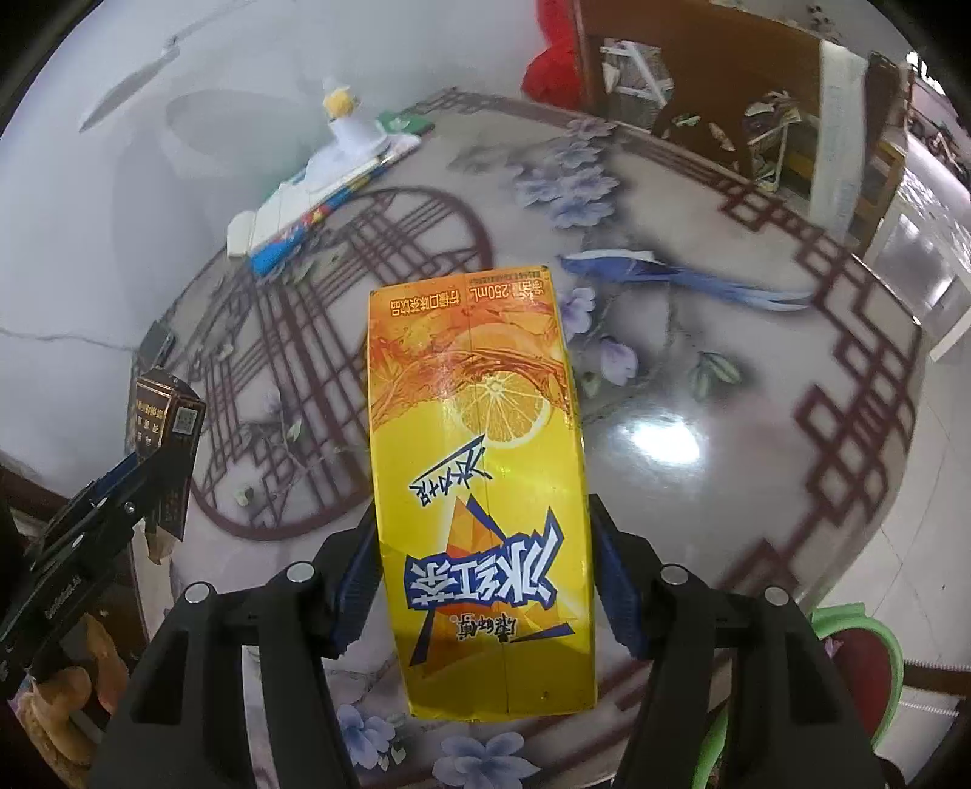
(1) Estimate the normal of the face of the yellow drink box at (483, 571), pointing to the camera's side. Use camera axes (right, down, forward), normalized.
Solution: (-0.10, -0.28, -0.96)
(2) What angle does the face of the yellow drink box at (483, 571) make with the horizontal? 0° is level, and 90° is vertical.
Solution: 15°
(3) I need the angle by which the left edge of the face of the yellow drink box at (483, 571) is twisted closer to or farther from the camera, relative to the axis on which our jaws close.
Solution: Farther from the camera by 6°
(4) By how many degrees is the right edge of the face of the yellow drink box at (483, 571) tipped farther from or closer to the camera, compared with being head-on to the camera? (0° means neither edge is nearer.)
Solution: Closer to the camera by 6°
